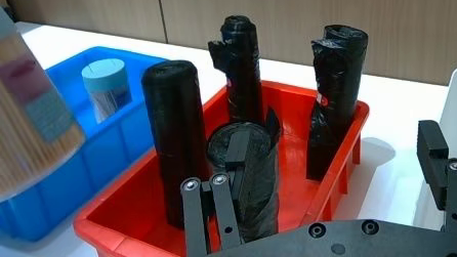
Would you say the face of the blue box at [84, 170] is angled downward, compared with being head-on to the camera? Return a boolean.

True

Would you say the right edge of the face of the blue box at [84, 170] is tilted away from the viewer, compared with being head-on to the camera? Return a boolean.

True

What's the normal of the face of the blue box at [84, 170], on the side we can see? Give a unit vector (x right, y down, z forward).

[0.83, 0.30, -0.46]

